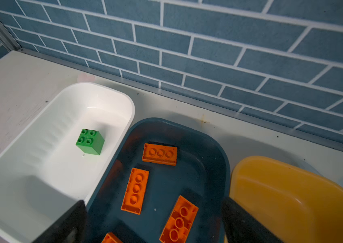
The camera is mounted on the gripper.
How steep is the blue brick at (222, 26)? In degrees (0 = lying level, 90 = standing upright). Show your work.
Ends: left (163, 13); right (295, 41)
Axis, right to left (right, down, forward): x=-0.94, y=-0.32, z=0.07
Up: x=0.11, y=-0.56, z=-0.82
Result: 1 degree.
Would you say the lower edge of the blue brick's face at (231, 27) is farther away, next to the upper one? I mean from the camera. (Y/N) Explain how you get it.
Normal (right, down, forward): x=-0.31, y=0.78, z=-0.54
Result: Y
